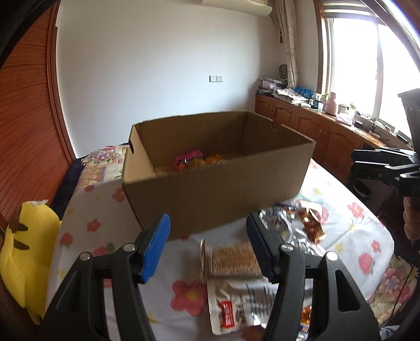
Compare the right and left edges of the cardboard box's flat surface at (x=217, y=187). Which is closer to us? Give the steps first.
Normal (right, down, forward): [0.37, 0.54, -0.75]
Result: left
